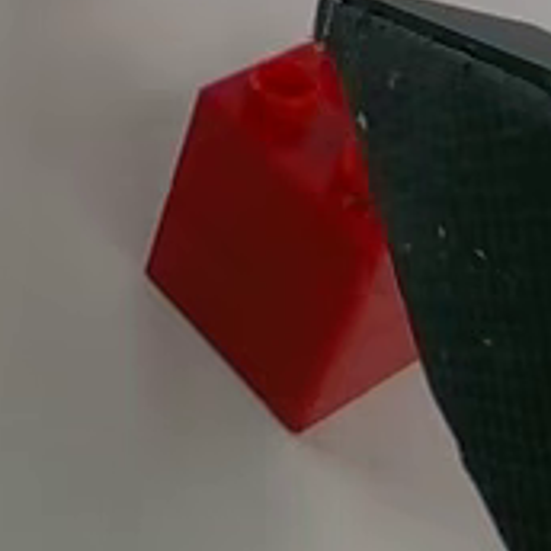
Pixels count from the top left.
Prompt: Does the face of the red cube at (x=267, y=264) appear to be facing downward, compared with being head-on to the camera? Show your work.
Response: Normal (right, down, forward): (-0.70, 0.39, -0.60)
Result: yep

